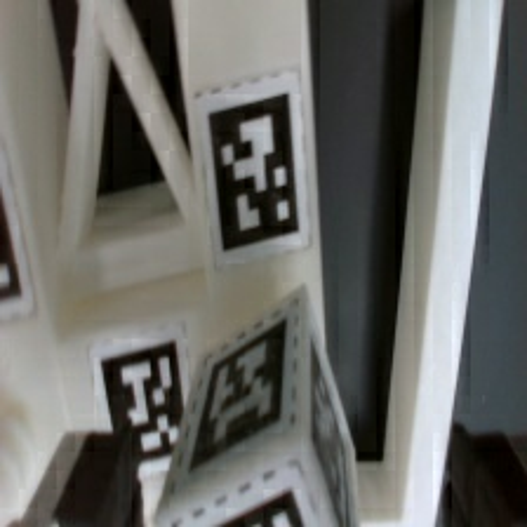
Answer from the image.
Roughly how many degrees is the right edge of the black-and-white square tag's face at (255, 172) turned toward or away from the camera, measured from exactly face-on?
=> 2 deg away from the camera
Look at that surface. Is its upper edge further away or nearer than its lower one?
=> Nearer
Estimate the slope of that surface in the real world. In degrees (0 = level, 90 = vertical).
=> 2 deg
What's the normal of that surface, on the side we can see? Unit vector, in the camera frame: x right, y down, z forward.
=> (0.05, 0.33, -0.94)
